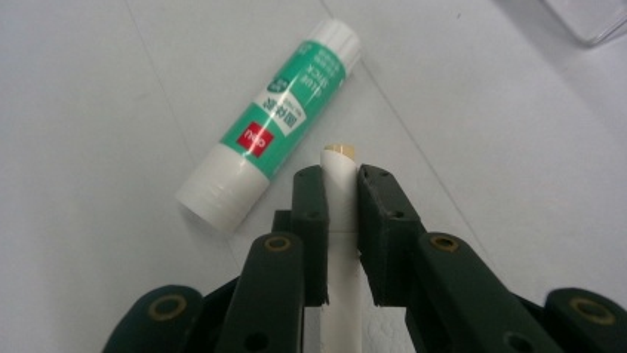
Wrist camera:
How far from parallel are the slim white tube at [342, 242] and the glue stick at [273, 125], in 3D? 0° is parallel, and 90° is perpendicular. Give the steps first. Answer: Ends: upper [338, 144]; lower [347, 352]
Axis, lower to upper (right, down, forward): x=-0.03, y=-0.98, z=0.20
Other ends: upper [347, 25]; lower [202, 221]
Other axis, lower to upper: x=0.54, y=-0.81, z=0.25
Result: 34°.
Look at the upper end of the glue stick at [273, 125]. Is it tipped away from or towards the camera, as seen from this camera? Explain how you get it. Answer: Ends: upper [347, 25]; lower [202, 221]
Axis, lower to upper (right, down, forward): x=0.54, y=-0.81, z=0.25
Result: Away.
